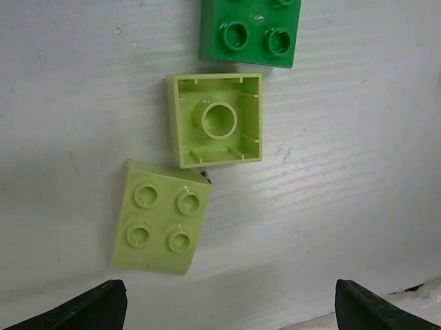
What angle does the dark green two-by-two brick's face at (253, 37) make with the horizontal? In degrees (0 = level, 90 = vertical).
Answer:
2 degrees
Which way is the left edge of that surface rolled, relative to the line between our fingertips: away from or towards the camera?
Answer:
towards
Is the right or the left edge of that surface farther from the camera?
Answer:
right
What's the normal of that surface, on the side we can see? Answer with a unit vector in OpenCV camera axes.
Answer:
[0.22, 0.21, -0.95]
